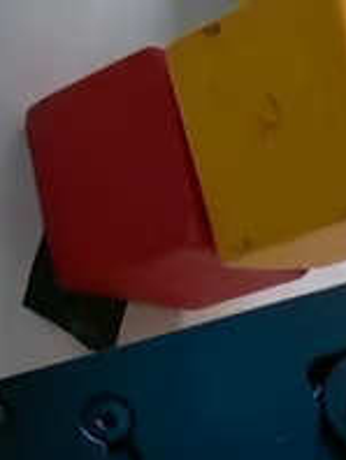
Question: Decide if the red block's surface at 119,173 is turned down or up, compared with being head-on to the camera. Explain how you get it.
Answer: Normal (right, down, forward): (-0.65, -0.13, -0.75)
Result: Up

